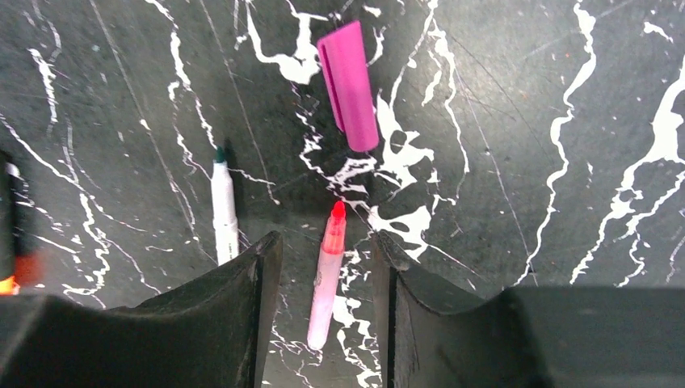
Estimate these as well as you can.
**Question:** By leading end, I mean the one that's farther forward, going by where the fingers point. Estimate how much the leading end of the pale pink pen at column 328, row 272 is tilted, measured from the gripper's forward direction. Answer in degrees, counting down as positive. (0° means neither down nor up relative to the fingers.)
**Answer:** -72

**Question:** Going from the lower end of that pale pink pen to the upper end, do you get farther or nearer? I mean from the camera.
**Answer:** nearer

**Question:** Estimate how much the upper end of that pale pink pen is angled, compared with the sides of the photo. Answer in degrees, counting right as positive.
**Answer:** 10

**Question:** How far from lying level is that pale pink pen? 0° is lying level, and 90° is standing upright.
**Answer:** 5 degrees

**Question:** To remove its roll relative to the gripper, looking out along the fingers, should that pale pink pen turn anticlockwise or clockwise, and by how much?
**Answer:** turn it 9 degrees anticlockwise

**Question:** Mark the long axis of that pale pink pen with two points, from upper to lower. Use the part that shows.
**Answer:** column 340, row 201 and column 314, row 349

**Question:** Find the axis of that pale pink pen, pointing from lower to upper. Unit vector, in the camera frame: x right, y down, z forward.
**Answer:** [0.15, -0.85, -0.51]

